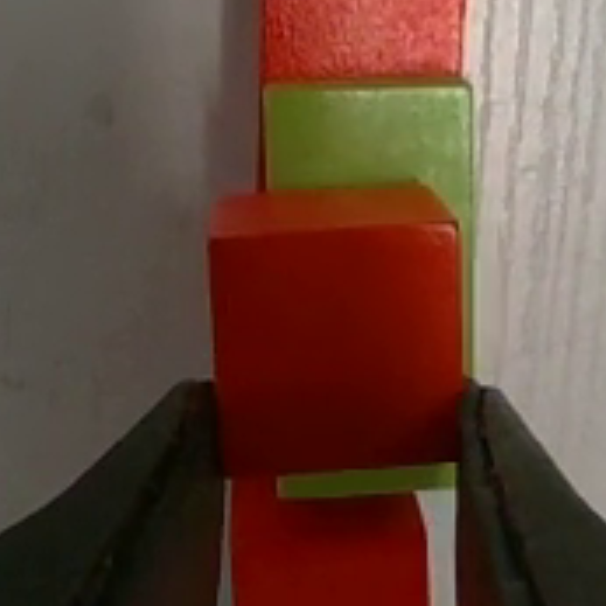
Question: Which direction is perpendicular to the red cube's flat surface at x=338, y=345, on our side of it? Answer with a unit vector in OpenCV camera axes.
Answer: x=0.04, y=0.26, z=-0.96

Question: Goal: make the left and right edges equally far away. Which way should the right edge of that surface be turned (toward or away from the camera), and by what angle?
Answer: turn it toward the camera by 4°

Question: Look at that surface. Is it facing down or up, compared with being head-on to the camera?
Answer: down

